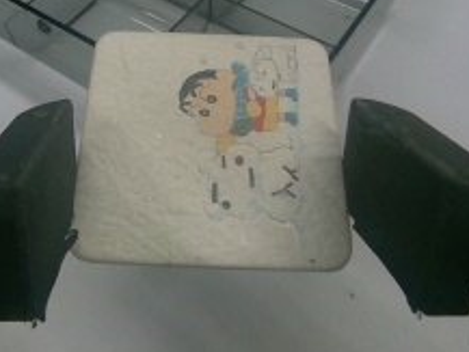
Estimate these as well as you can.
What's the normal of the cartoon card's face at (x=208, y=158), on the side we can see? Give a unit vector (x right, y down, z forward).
[0.10, -0.32, -0.94]
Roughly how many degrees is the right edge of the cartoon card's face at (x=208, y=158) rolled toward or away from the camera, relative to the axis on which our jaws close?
Toward by 1°.
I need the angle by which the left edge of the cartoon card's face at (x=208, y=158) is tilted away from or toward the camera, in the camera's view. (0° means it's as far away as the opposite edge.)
Toward by 3°.
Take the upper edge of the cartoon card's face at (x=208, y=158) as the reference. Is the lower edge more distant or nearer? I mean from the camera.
Nearer.
